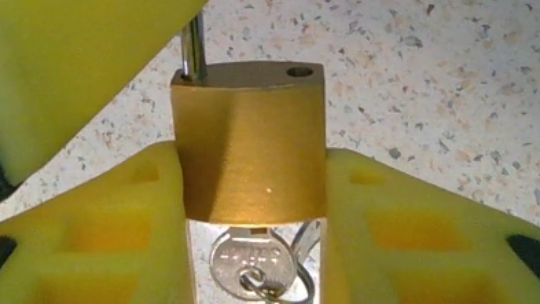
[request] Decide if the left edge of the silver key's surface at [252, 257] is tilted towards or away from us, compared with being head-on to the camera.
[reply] Away from us.
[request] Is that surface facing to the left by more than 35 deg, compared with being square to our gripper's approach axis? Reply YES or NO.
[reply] NO
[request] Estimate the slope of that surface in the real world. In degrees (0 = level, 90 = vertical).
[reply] 30 deg.
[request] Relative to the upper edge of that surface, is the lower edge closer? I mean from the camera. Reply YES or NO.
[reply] NO
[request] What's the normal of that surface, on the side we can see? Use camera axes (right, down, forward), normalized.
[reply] x=-0.20, y=0.60, z=-0.77
